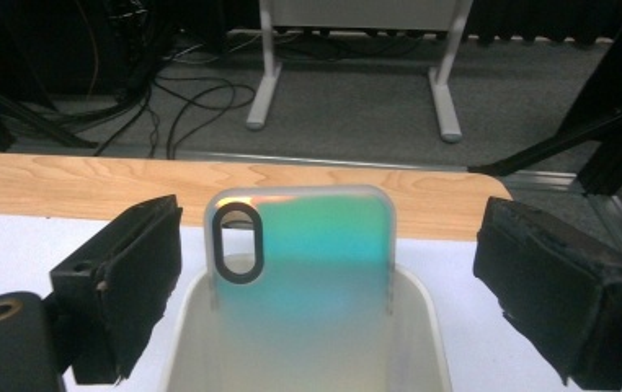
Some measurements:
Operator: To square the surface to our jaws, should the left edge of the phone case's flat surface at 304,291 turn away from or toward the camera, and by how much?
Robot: Turn it away from the camera by 3 degrees.
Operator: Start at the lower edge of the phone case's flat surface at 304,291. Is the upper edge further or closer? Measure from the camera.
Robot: Closer.
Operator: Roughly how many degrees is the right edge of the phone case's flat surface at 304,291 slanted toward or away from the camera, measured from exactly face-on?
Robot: Away from the camera by 6 degrees.
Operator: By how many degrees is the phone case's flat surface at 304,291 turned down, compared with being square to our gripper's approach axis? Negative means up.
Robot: -1
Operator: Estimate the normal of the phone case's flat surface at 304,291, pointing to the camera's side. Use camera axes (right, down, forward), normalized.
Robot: x=0.11, y=0.30, z=-0.95
